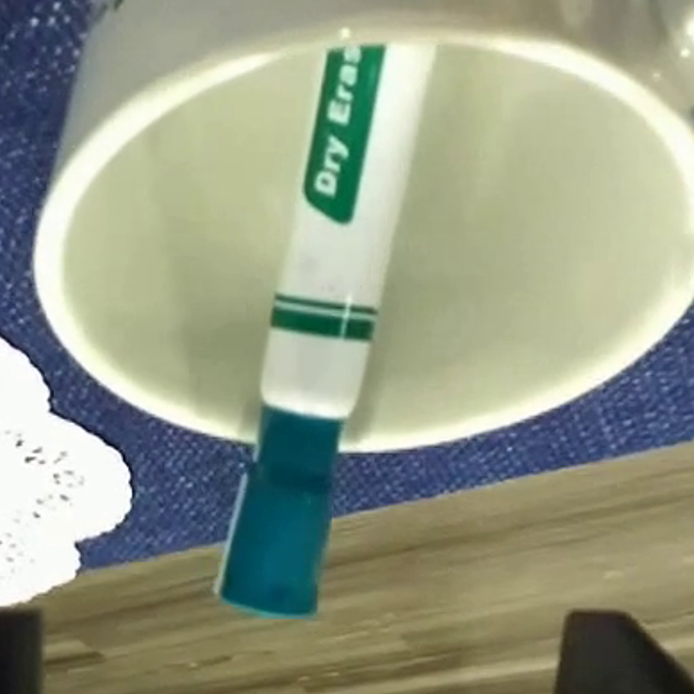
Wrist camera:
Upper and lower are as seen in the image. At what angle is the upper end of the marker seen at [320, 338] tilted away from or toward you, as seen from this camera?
6° toward
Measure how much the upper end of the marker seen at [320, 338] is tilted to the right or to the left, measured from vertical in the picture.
12° right
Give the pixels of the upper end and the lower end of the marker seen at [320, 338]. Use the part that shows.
[382, 40] and [262, 614]
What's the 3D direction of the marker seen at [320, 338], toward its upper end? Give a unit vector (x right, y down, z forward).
[0.19, -0.98, -0.10]
